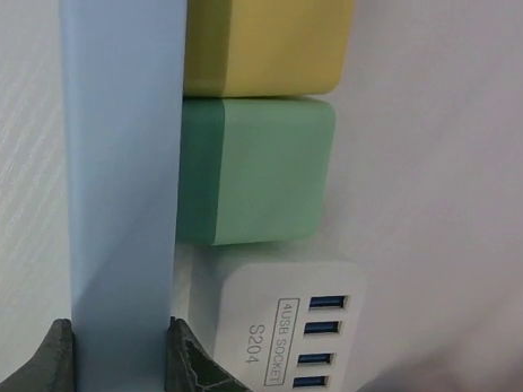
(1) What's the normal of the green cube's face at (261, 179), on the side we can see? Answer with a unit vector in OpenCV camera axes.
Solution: (0.46, 0.30, -0.83)
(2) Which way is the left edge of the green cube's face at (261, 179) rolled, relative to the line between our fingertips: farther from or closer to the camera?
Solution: closer to the camera
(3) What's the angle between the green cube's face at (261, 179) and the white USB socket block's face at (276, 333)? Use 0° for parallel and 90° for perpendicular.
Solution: 5 degrees
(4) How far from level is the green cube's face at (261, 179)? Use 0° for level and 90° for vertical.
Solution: 6 degrees
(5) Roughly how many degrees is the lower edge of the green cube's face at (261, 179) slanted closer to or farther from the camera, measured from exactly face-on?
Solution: 18 degrees farther from the camera
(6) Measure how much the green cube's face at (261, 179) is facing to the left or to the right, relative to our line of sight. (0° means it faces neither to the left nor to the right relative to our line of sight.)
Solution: 29 degrees to the right
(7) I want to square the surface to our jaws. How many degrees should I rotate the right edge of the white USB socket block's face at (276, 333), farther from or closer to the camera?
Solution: turn it 9 degrees closer to the camera
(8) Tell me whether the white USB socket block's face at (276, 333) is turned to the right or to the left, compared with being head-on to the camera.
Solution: to the right
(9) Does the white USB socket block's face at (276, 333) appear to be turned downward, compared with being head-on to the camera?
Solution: yes
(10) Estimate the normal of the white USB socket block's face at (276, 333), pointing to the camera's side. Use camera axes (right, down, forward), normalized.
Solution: (0.39, 0.27, -0.88)
